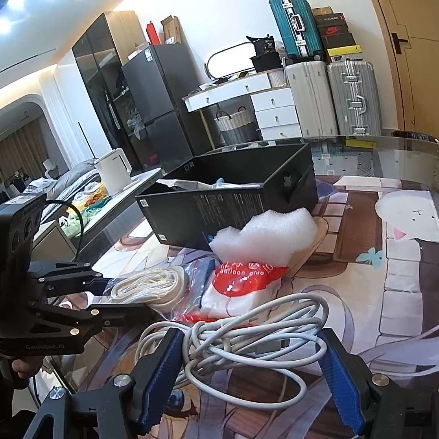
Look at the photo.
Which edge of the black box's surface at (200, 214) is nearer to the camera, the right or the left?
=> right
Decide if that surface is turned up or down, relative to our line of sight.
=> down
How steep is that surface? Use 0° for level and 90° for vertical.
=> 90 degrees
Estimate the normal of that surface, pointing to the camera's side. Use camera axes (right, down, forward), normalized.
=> x=-0.55, y=0.55, z=-0.63
